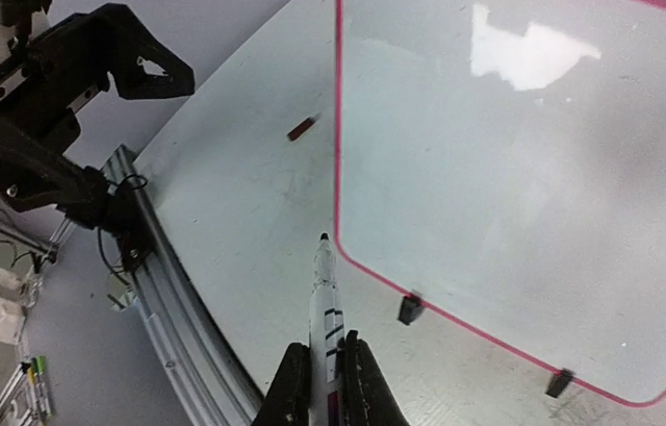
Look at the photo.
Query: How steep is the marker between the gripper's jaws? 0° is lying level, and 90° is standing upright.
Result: 30°
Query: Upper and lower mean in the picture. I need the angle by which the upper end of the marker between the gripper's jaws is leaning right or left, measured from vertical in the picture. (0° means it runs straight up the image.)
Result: 0°
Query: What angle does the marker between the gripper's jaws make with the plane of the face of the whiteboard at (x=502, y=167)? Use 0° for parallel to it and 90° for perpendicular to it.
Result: 48°
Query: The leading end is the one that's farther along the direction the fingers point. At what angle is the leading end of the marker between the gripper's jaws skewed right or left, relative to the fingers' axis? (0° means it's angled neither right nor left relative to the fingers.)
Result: 0°
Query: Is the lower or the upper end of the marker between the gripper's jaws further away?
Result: Upper
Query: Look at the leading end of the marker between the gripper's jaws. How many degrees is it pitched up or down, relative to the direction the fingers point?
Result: 0°
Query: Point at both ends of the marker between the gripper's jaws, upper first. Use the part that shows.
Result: (x=326, y=233) and (x=325, y=425)
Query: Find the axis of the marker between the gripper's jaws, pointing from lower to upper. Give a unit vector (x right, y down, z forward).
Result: (-0.02, -0.54, 0.84)
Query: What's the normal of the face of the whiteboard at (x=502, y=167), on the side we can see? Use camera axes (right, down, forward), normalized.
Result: (-0.65, 0.45, -0.61)
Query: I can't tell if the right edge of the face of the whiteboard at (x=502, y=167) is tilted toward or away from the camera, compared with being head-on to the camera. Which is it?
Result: Toward
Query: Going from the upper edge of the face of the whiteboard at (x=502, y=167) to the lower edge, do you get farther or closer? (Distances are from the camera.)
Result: Farther
